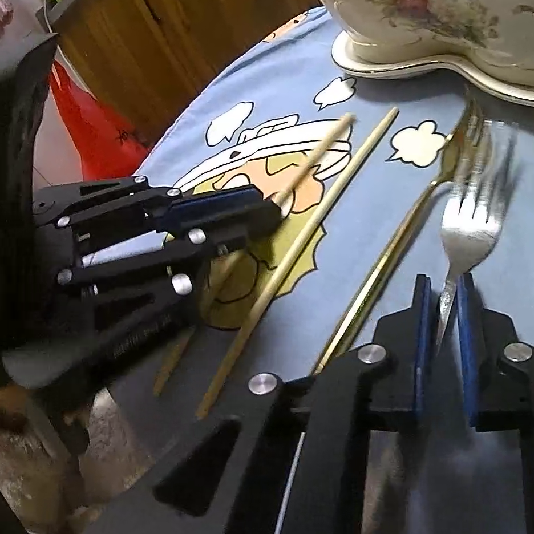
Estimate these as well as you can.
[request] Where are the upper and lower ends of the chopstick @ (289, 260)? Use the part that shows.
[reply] (397, 108) and (199, 419)
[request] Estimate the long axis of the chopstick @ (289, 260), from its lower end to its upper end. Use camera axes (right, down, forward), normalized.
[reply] x=0.56, y=-0.83, z=0.06
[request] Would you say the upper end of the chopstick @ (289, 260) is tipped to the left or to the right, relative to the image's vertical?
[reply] to the right
